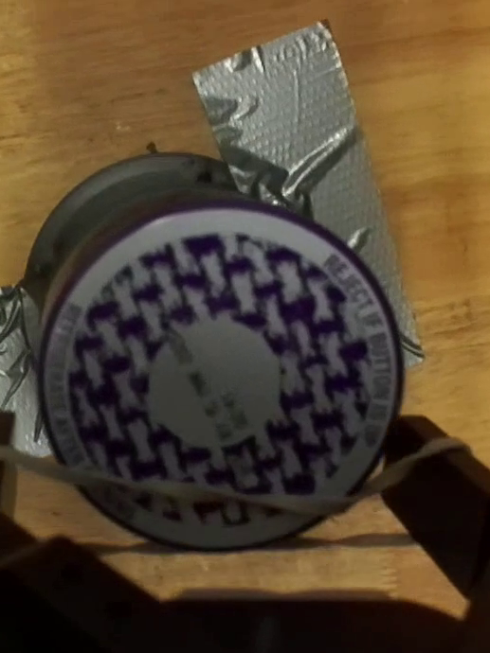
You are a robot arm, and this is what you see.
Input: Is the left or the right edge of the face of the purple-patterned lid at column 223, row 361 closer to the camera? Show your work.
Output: Normal (right, down, forward): (0.17, 0.22, -0.96)
Result: left
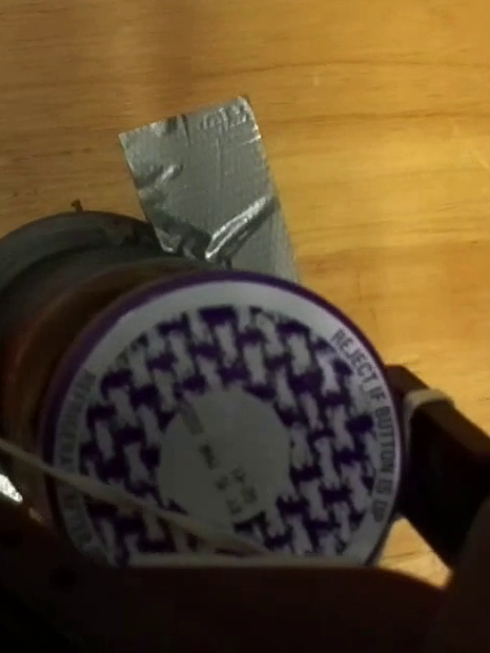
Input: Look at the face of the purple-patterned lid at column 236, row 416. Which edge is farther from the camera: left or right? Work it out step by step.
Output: Normal (right, down, forward): (0.34, 0.03, -0.94)
Result: right
